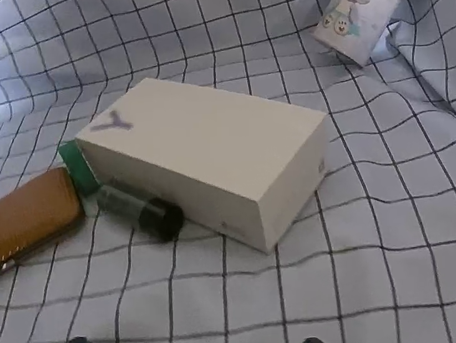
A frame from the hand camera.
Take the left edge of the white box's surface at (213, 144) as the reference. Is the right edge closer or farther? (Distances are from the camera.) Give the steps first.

Normal (right, down, forward): [-0.20, -0.72, -0.66]
Result: Closer

